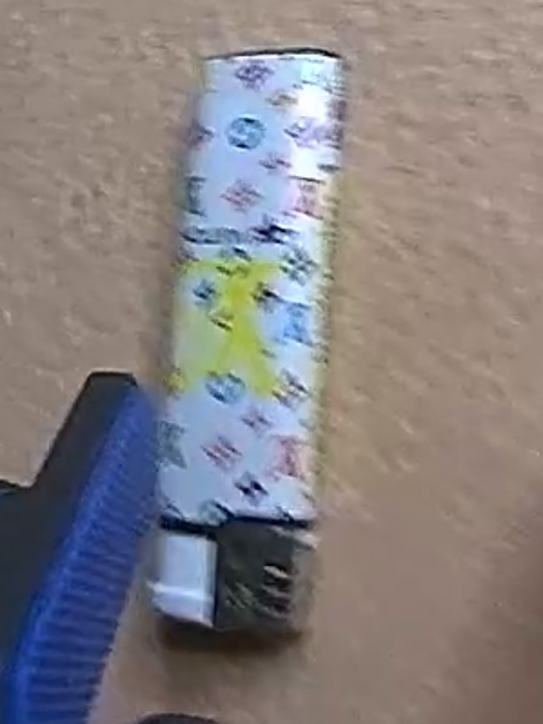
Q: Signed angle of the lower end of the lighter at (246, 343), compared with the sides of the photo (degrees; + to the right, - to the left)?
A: -4
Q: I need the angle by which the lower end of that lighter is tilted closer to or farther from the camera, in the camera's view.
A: Closer by 3°.
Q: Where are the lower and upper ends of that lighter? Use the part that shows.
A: (227, 640) and (271, 44)
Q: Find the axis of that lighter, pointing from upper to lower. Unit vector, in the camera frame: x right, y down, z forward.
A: (-0.07, 1.00, -0.03)
